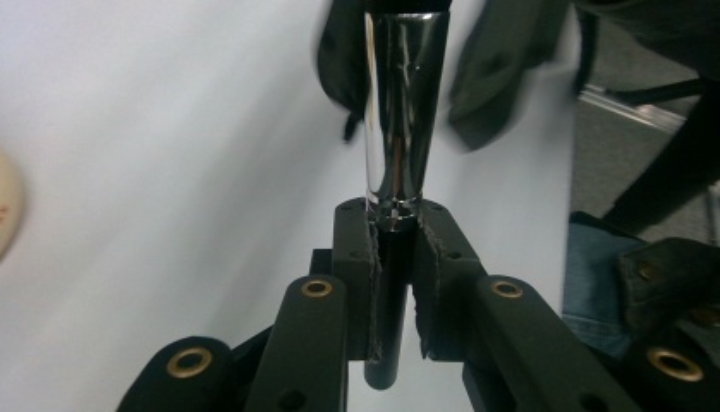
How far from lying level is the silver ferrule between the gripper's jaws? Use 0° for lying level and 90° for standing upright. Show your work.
Ends: upper (409, 11); lower (390, 231)
Axis, lower to upper (right, down, forward): [0.01, -0.79, -0.61]
Up: [0.15, -0.45, -0.88]
Result: 64°
